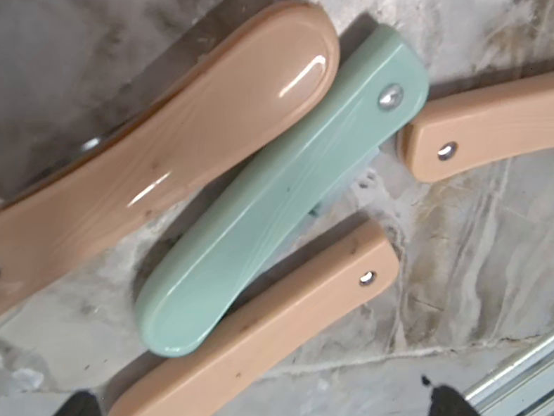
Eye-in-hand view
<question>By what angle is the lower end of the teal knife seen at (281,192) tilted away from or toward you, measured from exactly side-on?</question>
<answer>away by 14°</answer>
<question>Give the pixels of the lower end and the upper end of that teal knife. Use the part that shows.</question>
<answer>(141,340) and (414,50)</answer>
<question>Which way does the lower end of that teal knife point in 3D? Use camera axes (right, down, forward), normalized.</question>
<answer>x=-0.70, y=0.68, z=0.23</answer>
